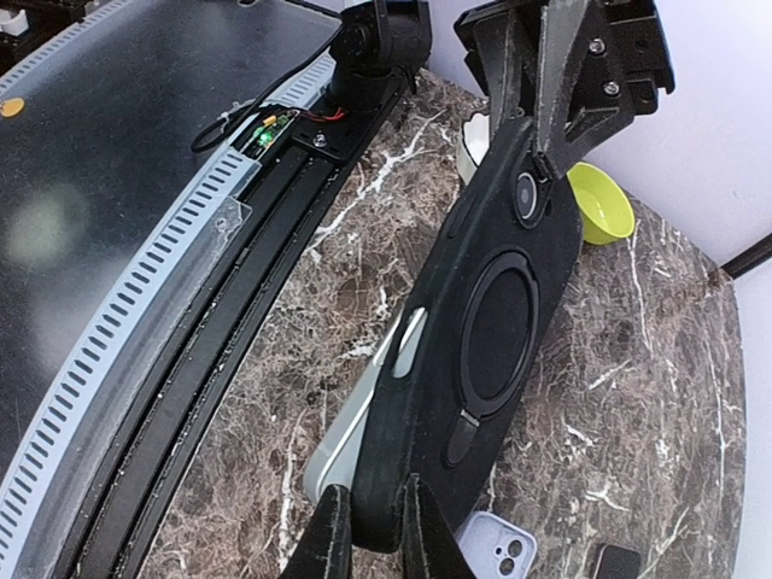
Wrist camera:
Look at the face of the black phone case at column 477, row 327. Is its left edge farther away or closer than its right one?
closer
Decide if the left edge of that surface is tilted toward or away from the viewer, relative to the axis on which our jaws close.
toward
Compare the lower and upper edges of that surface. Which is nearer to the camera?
upper
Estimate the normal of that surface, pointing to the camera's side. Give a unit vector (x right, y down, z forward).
(0.71, 0.13, -0.69)
